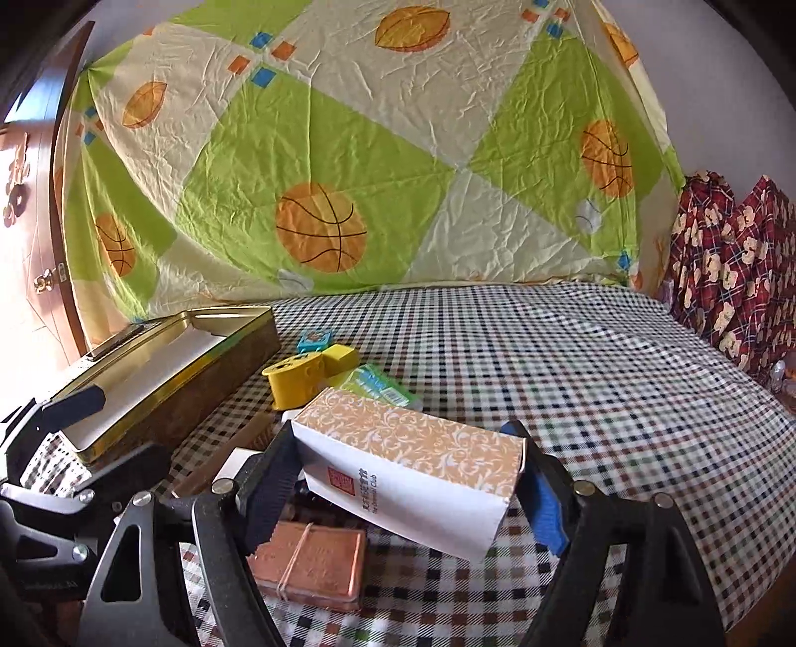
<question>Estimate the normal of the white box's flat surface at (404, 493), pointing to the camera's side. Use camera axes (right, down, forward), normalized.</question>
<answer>(-0.44, 0.27, -0.86)</answer>
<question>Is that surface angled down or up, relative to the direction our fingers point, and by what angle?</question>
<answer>6° down.</answer>
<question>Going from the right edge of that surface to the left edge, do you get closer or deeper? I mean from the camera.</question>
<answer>Deeper.</answer>
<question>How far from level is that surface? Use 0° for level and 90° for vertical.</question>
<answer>84°.</answer>
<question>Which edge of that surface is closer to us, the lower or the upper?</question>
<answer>Upper.</answer>
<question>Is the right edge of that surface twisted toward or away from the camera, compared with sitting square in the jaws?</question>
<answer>Toward.</answer>
